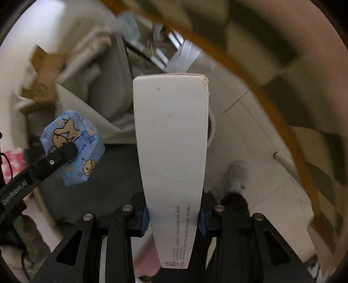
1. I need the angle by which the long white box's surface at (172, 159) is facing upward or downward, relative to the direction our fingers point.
4 degrees down
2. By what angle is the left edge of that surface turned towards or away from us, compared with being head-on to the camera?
2 degrees away
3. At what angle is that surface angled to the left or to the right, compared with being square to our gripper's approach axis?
2 degrees left
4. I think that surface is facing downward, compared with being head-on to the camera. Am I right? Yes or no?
yes
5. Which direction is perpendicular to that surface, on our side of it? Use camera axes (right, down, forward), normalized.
[-0.03, 0.27, -0.96]
